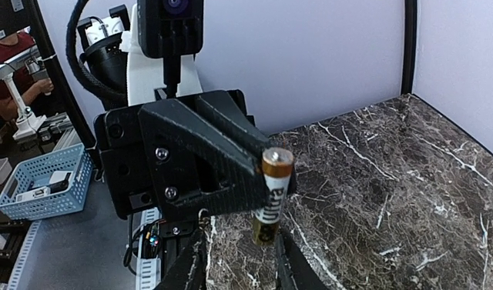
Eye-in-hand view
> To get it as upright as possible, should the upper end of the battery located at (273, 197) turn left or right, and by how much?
Turn it left by 16 degrees
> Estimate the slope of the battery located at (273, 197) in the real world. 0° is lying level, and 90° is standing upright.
73 degrees
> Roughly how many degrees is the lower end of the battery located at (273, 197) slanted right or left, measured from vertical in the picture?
Left by 12 degrees
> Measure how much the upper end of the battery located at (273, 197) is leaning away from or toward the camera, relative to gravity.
Away by 7 degrees
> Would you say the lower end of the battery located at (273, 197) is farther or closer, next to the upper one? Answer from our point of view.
Farther
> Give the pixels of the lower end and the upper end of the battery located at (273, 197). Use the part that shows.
(262, 246) and (283, 148)
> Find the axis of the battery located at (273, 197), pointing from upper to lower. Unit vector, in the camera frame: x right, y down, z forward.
(-0.09, 0.86, 0.51)
